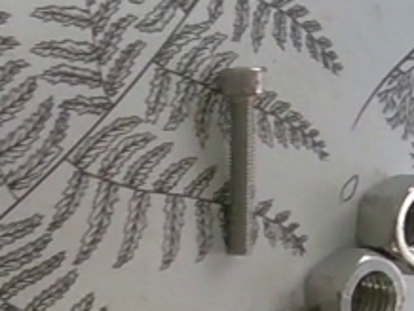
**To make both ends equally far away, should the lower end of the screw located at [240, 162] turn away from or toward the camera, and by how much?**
Turn it 6° toward the camera

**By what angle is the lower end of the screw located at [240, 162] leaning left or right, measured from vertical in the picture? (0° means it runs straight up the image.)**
1° left

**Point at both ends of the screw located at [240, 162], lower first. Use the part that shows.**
[239, 255] and [241, 68]

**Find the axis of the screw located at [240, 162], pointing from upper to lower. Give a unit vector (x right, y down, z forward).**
[0.01, 1.00, 0.10]

